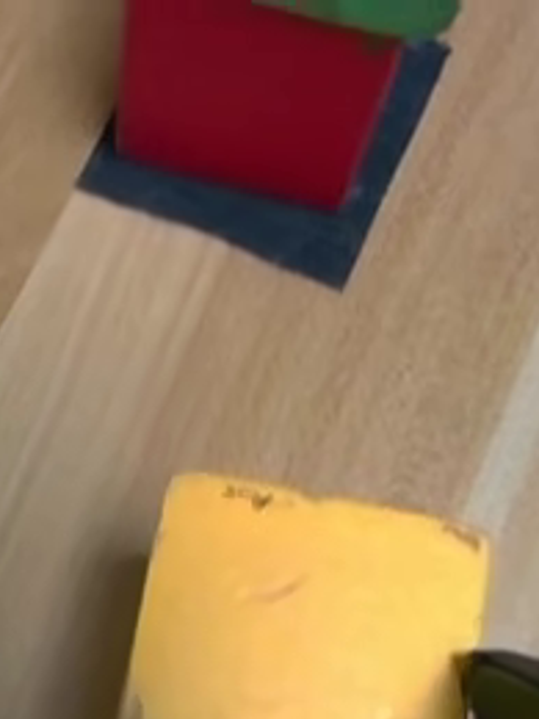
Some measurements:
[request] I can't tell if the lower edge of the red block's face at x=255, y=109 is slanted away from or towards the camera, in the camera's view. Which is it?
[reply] Away.
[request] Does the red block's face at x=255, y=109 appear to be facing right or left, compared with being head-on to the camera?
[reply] Left.
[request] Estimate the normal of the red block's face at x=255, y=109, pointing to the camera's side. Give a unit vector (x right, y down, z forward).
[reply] (-0.24, 0.83, -0.51)
